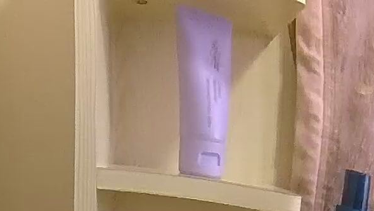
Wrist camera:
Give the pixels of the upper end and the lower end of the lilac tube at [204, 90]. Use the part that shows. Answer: [201, 6] and [203, 176]
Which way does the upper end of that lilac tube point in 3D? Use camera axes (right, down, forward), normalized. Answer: x=0.04, y=-0.99, z=0.10
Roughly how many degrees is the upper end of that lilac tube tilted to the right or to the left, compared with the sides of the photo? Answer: 1 degree to the left.
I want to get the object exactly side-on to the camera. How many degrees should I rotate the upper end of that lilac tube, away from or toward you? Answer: Turn it 8 degrees toward me.
